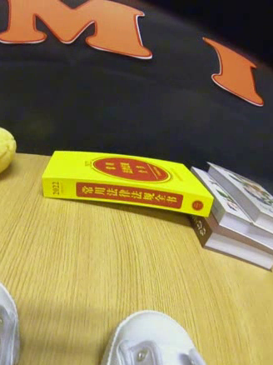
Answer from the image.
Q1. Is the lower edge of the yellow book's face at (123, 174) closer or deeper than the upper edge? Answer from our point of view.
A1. Closer

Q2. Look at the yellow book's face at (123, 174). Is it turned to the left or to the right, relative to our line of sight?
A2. To the right

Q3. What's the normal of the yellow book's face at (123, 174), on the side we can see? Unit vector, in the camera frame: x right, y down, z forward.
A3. x=0.14, y=-0.91, z=-0.39

